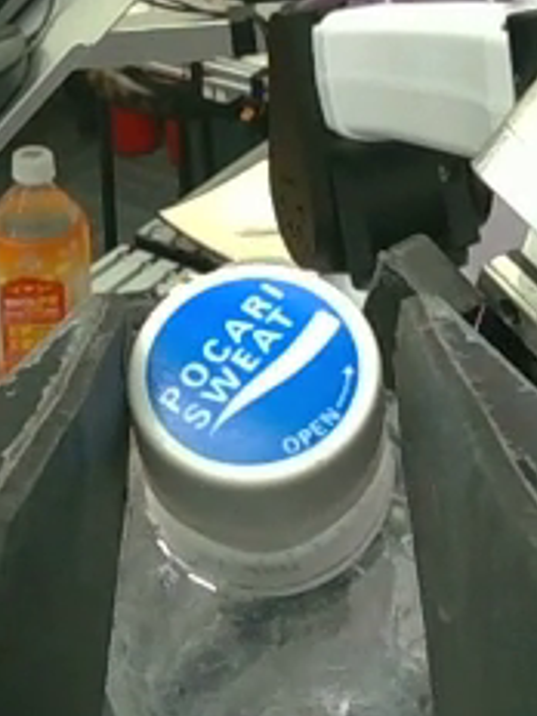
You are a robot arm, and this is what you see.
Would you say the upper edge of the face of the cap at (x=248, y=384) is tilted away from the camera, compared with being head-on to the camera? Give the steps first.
Normal (right, down, forward): (-0.04, -0.51, -0.86)
Result: Yes.
